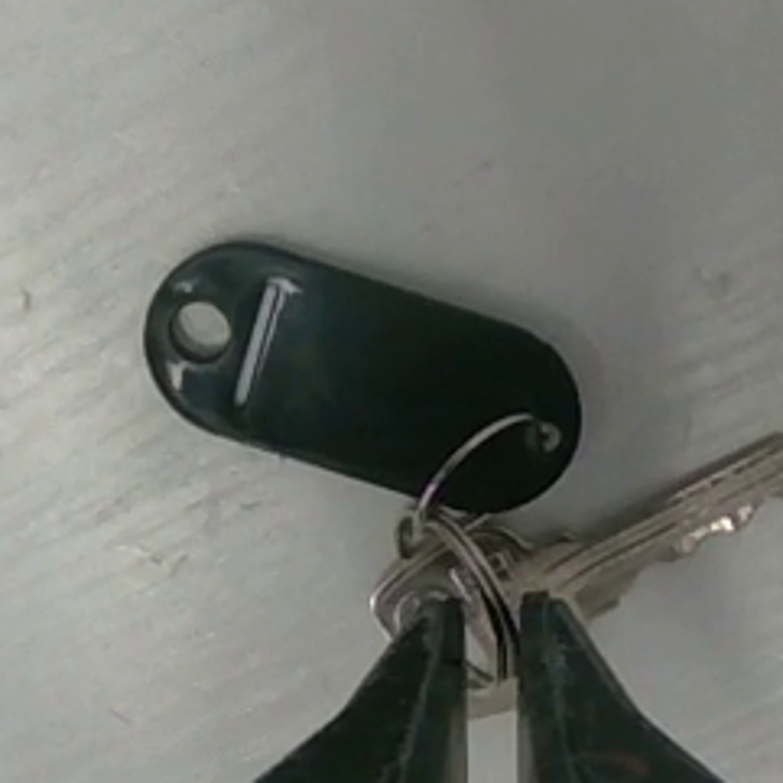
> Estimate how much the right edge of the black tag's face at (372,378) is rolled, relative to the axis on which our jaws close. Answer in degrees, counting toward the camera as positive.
-2
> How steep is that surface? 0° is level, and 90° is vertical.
2 degrees
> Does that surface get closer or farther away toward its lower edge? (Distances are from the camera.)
farther away
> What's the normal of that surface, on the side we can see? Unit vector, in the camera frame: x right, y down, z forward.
[-0.04, 0.28, -0.96]
